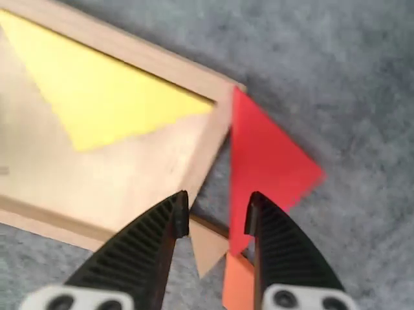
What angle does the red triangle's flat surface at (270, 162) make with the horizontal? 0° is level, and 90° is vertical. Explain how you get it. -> Normal (right, down, forward): (-0.02, 0.44, -0.90)
Up: (0.00, 0.44, -0.90)
Result: 1 deg.
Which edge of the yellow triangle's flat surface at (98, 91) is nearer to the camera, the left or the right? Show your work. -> Normal (right, down, forward): (-0.07, 0.47, -0.88)
Result: Right.
